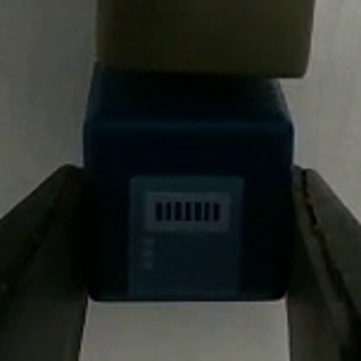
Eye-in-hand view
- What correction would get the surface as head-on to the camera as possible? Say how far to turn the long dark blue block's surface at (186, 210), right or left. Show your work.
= Normal (right, down, forward): [0.06, 0.35, -0.93]
Result: turn it left by 4°
